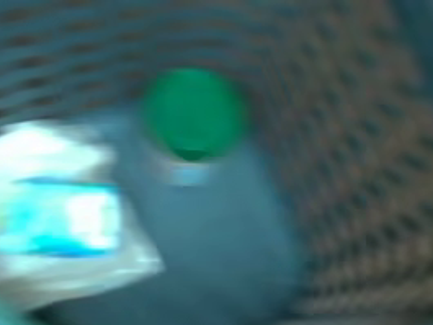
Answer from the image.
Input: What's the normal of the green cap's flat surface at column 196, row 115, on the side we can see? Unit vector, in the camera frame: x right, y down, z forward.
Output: [0.13, -0.36, -0.92]
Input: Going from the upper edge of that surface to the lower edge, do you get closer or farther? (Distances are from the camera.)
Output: Closer
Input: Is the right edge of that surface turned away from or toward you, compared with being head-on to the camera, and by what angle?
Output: 6° away from me
